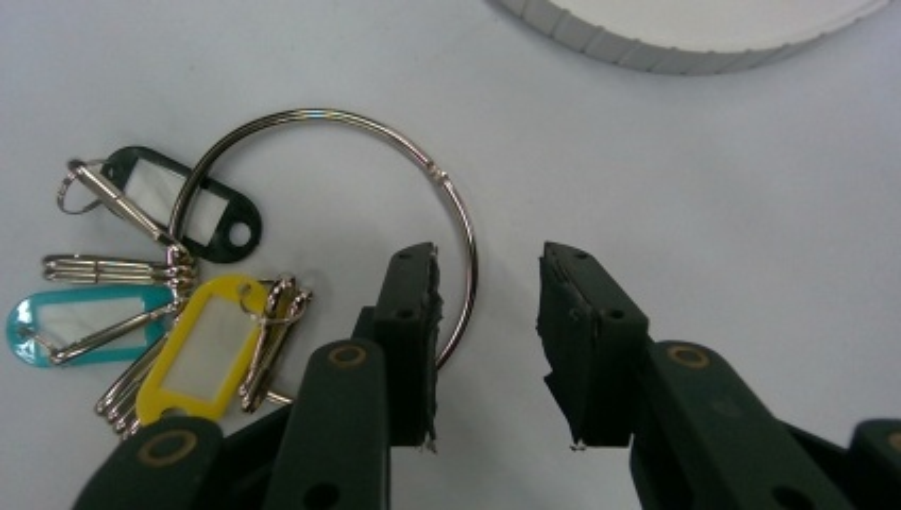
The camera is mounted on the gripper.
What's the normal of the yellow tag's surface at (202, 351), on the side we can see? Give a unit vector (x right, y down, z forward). x=0.37, y=0.10, z=-0.92
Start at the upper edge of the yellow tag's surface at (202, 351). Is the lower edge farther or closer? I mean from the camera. Farther
